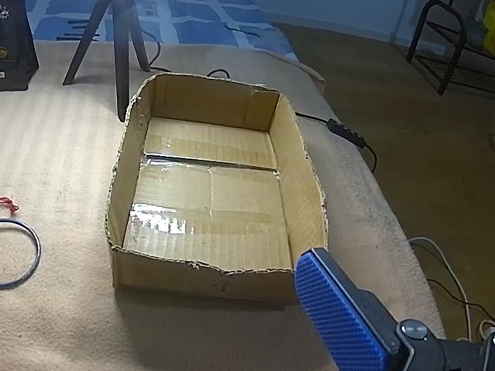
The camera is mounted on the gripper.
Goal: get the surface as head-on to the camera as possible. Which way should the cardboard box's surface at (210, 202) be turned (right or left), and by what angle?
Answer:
Turn it left by 13 degrees
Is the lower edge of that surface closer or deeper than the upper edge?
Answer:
Closer
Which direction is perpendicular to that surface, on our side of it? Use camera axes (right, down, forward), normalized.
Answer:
[0.23, -0.70, -0.67]
